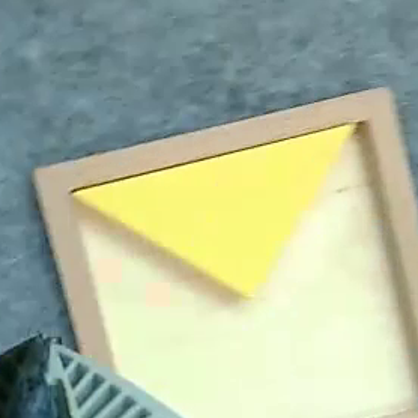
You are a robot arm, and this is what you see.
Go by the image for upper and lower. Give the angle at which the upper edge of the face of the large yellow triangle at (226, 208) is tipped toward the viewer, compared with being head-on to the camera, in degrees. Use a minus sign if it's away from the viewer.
-1
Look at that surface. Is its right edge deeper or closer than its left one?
deeper
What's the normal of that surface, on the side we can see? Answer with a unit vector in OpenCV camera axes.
[0.21, -0.02, -0.98]
